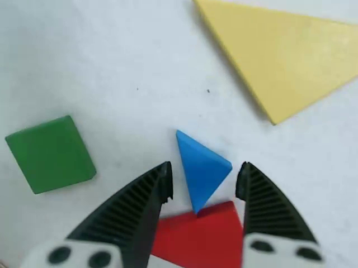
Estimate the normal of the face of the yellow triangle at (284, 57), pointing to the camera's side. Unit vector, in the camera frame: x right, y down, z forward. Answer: [-0.08, 0.27, -0.96]
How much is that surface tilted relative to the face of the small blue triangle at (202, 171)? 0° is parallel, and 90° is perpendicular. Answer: 1°
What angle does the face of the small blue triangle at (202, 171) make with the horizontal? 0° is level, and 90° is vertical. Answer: 2°
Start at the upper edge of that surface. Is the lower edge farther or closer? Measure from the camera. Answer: Farther
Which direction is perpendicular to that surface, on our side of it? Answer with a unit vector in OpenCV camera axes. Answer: [-0.10, 0.27, -0.96]
